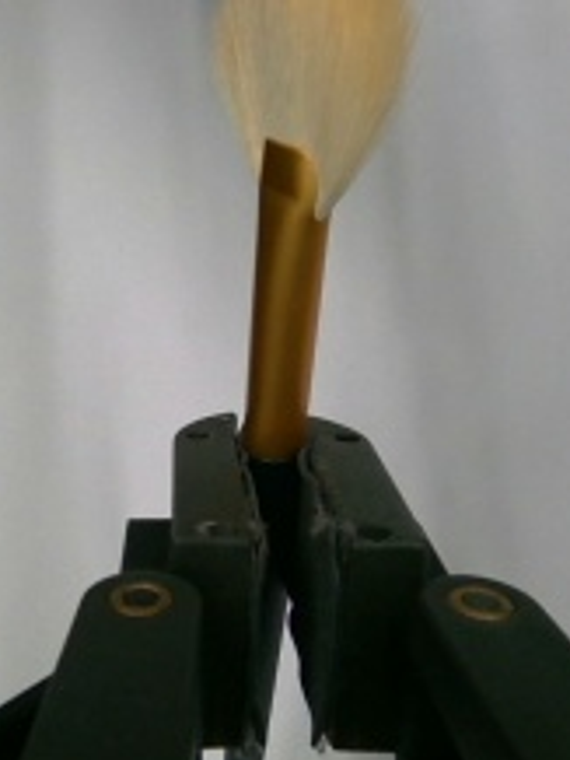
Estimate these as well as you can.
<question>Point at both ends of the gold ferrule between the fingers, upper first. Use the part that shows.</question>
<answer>298,145 and 274,461</answer>
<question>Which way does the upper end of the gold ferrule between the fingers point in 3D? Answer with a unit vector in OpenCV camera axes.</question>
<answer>x=0.07, y=-0.91, z=-0.42</answer>
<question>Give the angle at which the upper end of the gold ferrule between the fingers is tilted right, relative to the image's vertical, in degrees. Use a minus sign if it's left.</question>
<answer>4</answer>
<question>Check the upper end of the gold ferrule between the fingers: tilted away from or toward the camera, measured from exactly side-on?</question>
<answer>Toward</answer>
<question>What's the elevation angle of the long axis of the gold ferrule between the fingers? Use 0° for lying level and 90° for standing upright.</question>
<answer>42°</answer>
